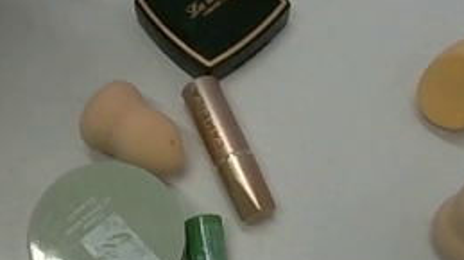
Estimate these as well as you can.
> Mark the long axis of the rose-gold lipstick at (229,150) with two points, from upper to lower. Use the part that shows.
(195,79) and (262,220)
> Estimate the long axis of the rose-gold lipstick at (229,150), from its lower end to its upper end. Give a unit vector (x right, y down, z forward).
[-0.41, -0.83, 0.37]
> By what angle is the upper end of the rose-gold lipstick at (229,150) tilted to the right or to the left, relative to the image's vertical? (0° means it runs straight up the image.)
25° left
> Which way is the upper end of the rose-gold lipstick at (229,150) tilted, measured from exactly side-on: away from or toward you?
away
